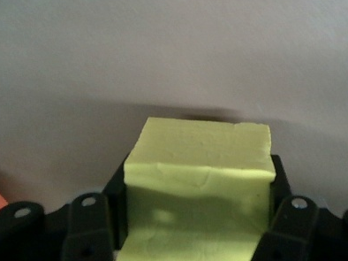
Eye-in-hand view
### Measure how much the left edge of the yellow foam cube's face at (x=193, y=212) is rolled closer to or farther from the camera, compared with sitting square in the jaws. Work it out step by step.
Normal (right, down, forward): (-0.14, 0.24, -0.96)
Line between the fingertips: (0.99, 0.00, -0.15)
Result: Closer to the camera by 1°.

